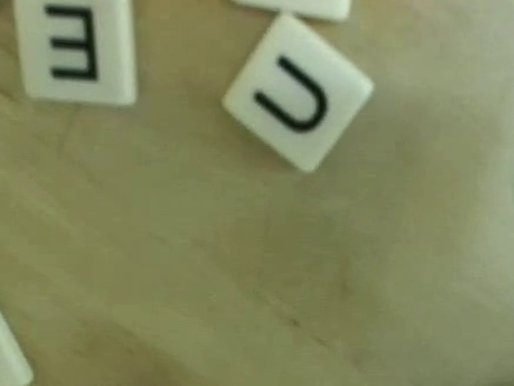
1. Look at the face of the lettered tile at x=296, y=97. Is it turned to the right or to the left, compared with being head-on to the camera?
To the left
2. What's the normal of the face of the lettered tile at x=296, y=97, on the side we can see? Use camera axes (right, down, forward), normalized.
(-0.22, 0.19, -0.96)
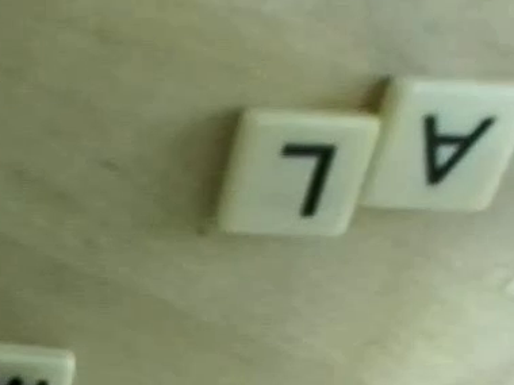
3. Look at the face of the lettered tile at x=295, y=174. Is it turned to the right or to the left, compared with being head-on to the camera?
To the right
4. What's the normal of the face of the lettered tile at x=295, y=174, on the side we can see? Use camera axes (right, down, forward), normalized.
(0.27, 0.40, -0.87)
